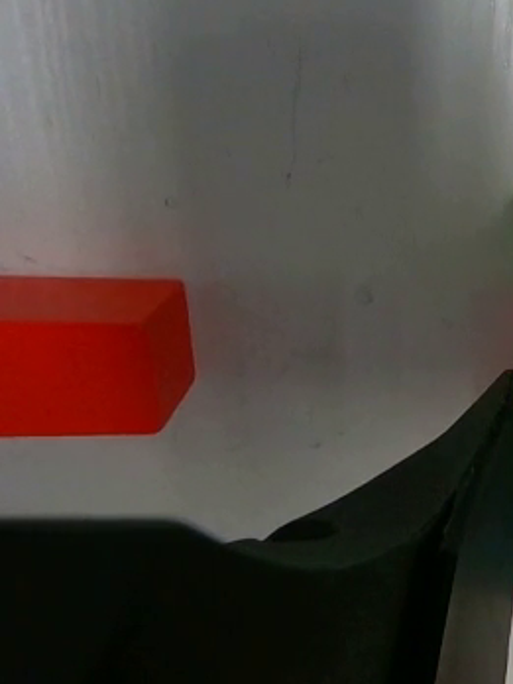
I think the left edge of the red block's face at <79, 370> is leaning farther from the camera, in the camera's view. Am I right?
yes
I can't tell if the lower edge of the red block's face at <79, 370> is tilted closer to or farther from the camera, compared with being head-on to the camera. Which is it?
farther from the camera
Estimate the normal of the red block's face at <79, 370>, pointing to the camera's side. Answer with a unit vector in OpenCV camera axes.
x=-0.18, y=0.39, z=-0.90
